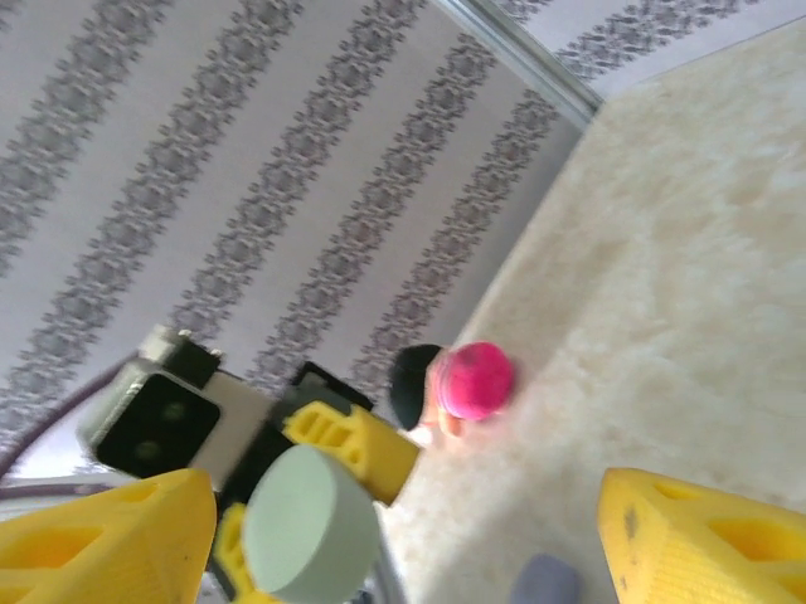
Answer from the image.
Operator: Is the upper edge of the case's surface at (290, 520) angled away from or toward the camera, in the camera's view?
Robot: away
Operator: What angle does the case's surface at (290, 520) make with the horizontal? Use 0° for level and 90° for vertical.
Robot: 15°
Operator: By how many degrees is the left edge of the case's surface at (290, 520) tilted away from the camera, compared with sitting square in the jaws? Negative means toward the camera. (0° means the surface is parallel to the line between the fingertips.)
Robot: 40
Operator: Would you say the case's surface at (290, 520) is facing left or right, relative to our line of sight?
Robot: left
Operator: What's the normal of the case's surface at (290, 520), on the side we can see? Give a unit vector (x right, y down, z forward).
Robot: (-0.65, -0.60, -0.47)
